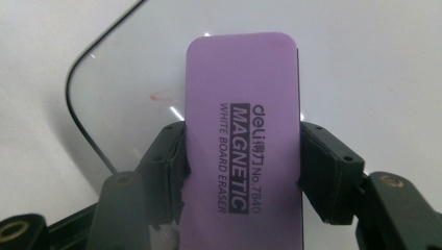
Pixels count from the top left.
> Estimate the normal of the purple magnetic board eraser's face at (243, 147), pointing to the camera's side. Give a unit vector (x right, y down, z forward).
[-0.13, -0.14, -0.98]
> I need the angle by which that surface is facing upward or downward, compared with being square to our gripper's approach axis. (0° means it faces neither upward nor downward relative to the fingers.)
upward by 26 degrees
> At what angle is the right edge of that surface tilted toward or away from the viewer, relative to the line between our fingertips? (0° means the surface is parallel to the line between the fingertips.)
toward the viewer by 8 degrees
